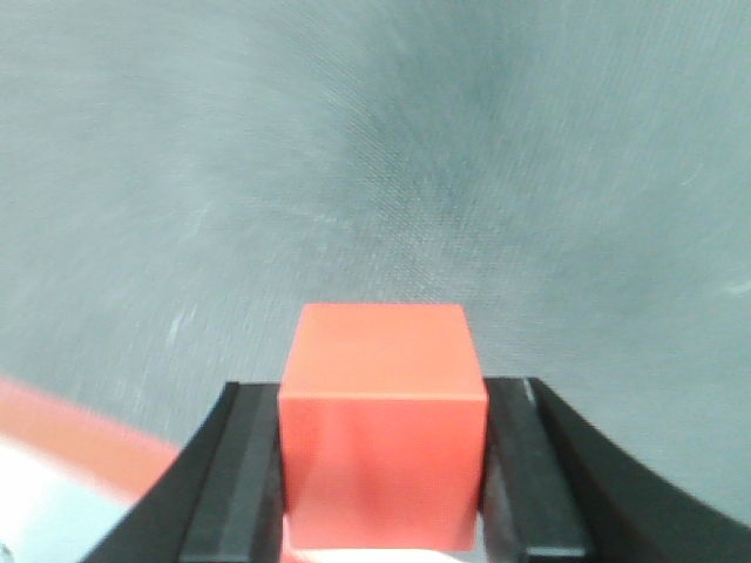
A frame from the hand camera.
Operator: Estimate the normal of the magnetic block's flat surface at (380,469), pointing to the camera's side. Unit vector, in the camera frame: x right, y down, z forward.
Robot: (0.00, 0.44, -0.90)
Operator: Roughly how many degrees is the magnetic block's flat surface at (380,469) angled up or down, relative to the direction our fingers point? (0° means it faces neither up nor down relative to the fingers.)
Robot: Down by 3 deg.
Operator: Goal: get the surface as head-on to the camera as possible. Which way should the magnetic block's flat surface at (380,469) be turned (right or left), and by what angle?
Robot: Turn it left by 1 deg.
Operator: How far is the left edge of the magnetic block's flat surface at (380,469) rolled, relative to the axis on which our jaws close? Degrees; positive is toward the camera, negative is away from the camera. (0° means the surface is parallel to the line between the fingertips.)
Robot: 0
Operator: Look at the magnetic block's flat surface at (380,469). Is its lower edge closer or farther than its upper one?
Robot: Farther.
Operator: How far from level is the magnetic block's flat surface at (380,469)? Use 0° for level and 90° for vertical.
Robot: 21 deg.
